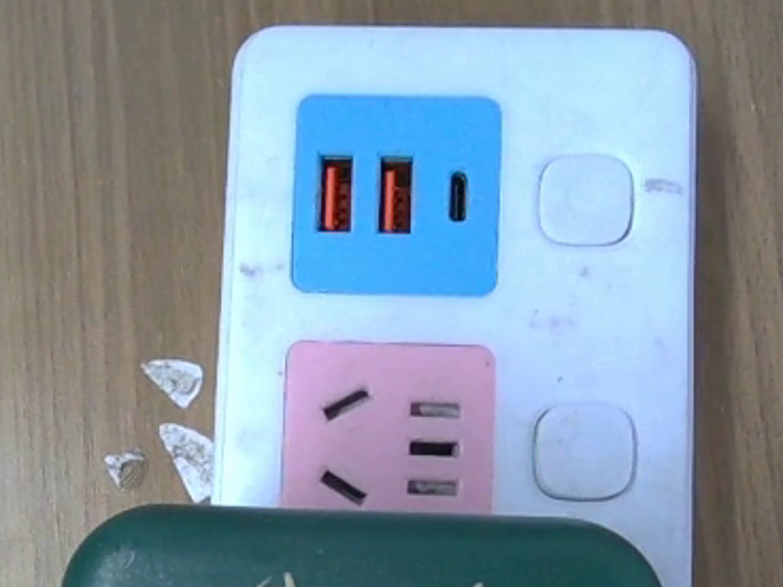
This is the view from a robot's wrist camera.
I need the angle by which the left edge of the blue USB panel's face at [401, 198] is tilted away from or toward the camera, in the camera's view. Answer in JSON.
{"direction": "toward", "degrees": 1}
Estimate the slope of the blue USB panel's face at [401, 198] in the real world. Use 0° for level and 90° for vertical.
1°.
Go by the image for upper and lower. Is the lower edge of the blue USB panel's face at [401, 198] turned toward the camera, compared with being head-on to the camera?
Yes.
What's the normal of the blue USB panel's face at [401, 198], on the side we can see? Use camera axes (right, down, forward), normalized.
(0.00, -0.32, -0.95)
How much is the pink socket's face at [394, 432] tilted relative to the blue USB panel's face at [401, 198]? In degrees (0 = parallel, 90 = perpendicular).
1°.
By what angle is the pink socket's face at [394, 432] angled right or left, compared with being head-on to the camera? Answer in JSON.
{"direction": "right", "degrees": 1}
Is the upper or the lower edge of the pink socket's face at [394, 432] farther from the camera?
The upper edge.
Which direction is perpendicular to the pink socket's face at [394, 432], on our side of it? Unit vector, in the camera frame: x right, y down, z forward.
(0.01, -0.32, -0.95)
